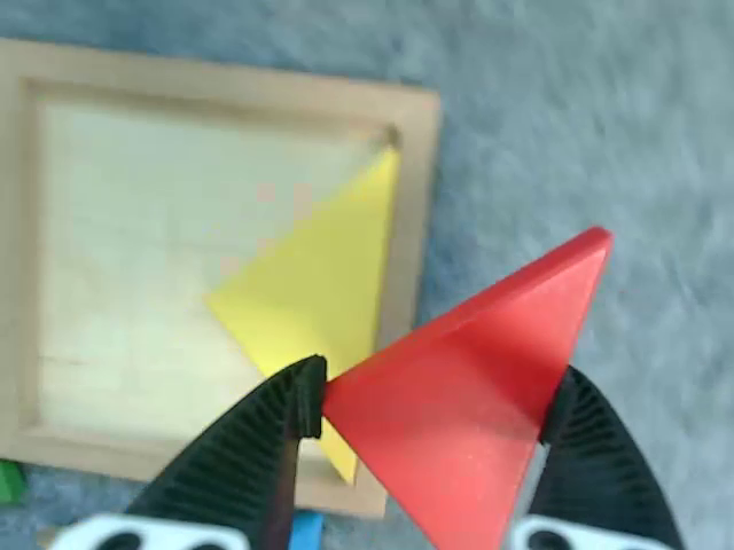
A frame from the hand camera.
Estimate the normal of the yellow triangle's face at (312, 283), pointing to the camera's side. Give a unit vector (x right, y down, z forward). x=-0.04, y=0.15, z=-0.99
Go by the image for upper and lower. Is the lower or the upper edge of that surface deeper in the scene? lower
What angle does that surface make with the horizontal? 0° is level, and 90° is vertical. 1 degree
